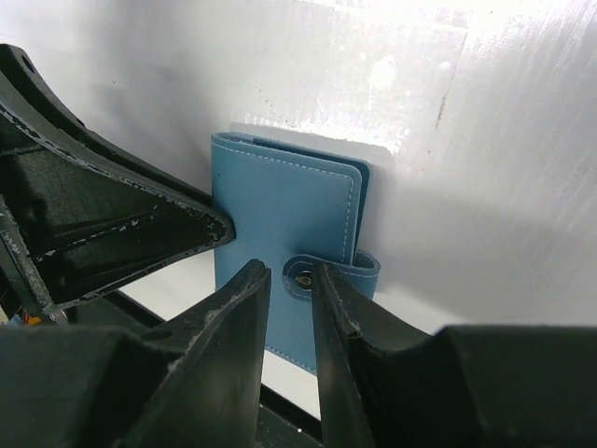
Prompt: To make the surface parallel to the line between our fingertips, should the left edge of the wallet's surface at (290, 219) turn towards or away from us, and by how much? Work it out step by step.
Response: Normal (right, down, forward): x=-0.49, y=0.31, z=-0.81
Line between the fingertips: x=1.00, y=0.01, z=0.01
Result: Turn it towards us by 30 degrees

